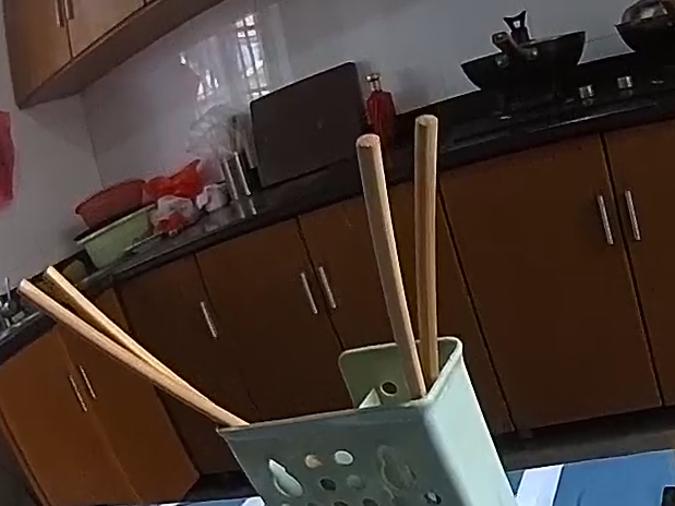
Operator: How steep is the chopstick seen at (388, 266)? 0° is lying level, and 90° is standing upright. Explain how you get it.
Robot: Ends: upper (367, 134); lower (418, 397)
Axis, lower to upper (right, down, forward): (-0.21, -0.79, -0.57)
Up: (-0.33, -0.93, -0.16)
Result: 64 degrees
